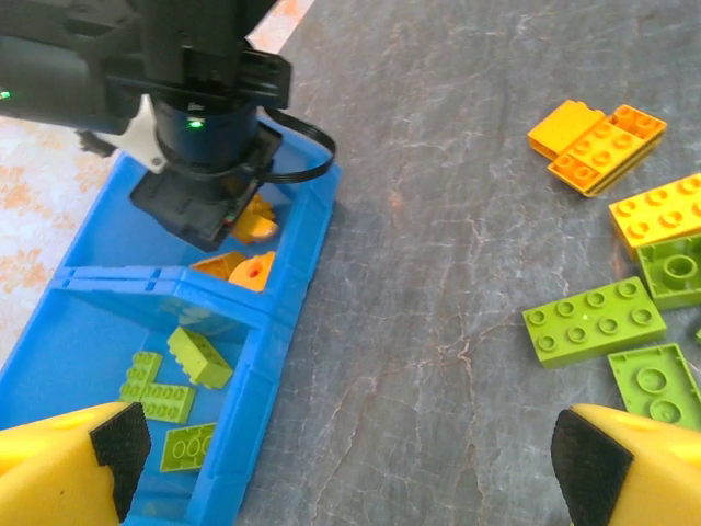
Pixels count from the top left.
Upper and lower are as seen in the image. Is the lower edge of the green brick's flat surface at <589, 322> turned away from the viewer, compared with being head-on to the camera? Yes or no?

No

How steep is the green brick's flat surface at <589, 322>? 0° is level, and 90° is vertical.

1°

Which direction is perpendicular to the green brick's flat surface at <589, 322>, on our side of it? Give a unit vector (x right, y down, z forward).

(-0.51, -0.45, -0.73)

